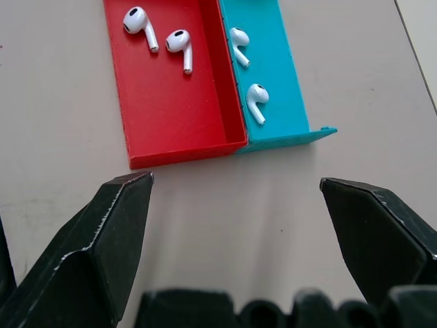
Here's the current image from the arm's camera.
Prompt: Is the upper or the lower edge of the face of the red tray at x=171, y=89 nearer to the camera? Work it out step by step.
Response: Normal (right, down, forward): x=0.31, y=-0.21, z=-0.93
Result: Lower

